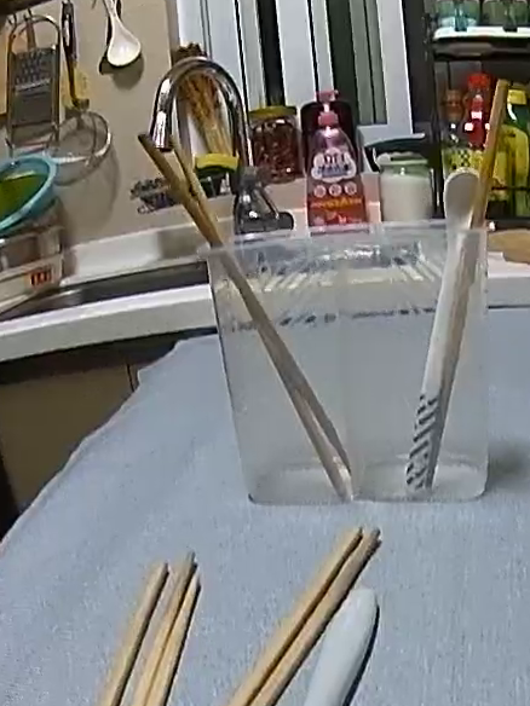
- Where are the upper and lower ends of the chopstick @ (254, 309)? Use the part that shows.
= (151, 129) and (356, 494)
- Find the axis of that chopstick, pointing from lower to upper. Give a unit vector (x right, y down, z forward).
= [-0.48, -0.86, -0.19]
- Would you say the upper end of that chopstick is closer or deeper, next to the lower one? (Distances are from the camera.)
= closer
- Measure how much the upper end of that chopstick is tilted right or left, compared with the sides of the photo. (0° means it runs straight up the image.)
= 29° left
